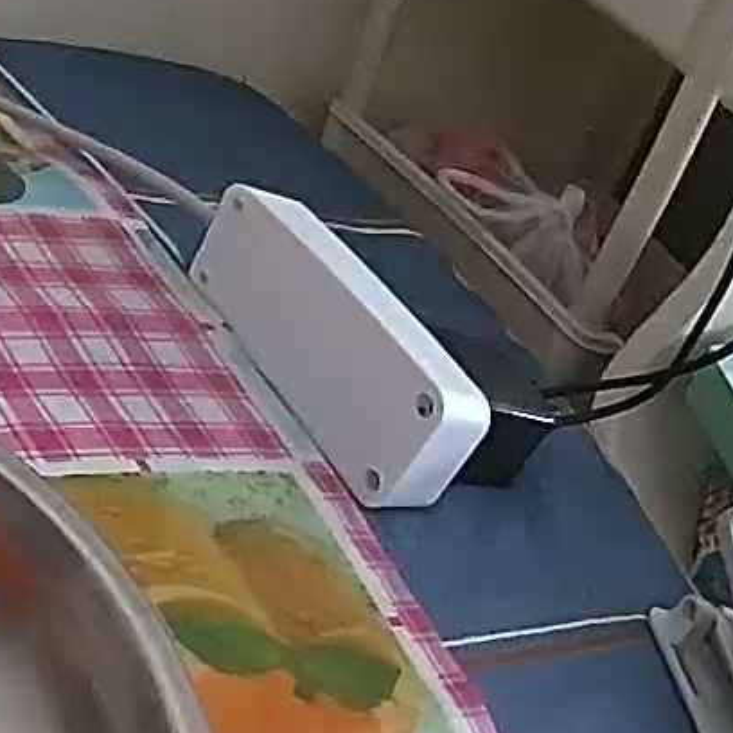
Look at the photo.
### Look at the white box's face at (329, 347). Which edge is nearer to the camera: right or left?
right

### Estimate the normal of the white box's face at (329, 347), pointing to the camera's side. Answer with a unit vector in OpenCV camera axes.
x=-0.60, y=-0.08, z=-0.79

